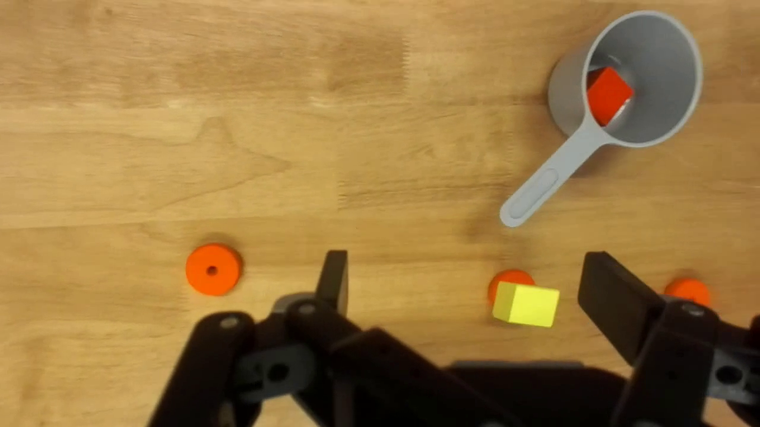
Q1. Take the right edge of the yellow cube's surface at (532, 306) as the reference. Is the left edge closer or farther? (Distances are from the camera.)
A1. Closer.

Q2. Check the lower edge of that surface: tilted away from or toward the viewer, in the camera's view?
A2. Away from the viewer.

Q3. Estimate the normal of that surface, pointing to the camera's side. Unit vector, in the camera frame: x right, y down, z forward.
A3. (0.13, 0.15, -0.98)

